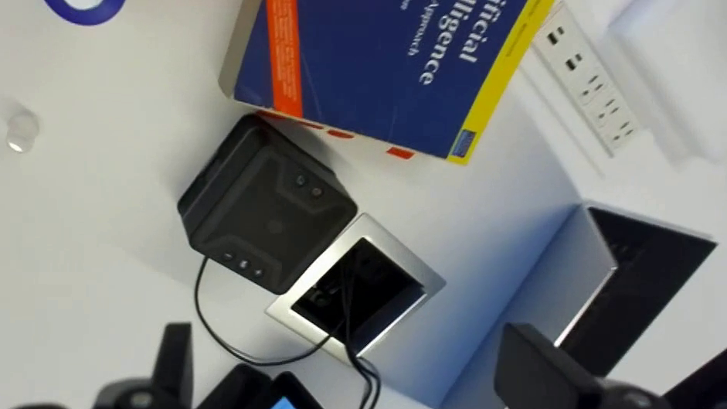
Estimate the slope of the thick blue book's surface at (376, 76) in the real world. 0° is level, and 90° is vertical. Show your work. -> Normal (right, down, forward): [0.38, 0.41, -0.83]
Up: [0.36, 0.45, -0.82]
Result: 3°.
